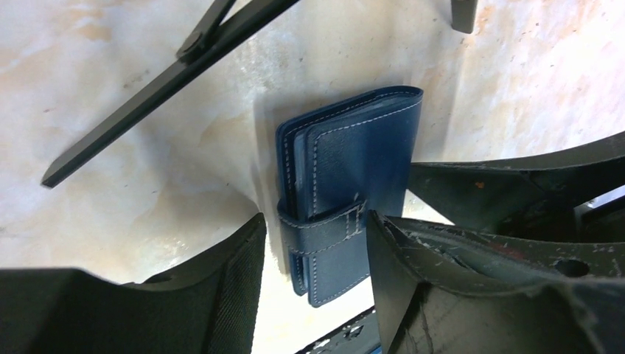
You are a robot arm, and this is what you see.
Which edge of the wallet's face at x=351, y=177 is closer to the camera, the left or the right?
left

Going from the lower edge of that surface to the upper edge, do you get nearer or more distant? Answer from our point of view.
nearer

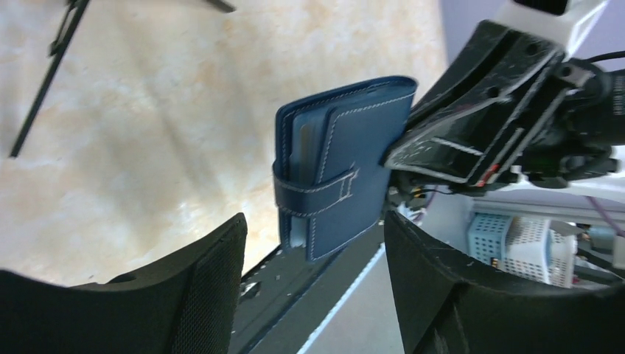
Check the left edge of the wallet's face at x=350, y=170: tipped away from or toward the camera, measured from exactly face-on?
toward

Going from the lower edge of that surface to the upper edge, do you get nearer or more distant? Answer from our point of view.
nearer

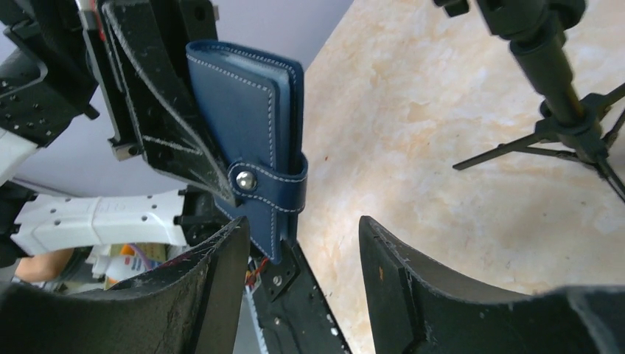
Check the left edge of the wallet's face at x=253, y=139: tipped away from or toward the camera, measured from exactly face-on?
away

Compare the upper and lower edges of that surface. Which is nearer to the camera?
upper

